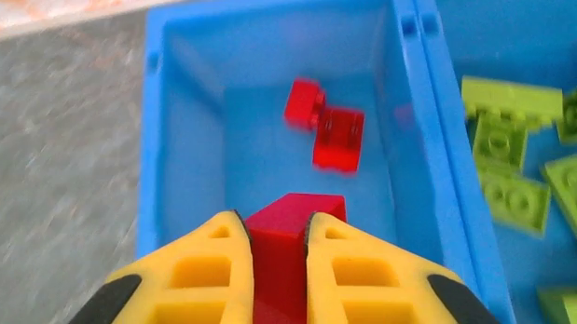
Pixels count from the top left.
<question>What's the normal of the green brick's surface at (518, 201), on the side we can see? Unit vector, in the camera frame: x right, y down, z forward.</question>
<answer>(-0.17, -0.09, -0.98)</answer>
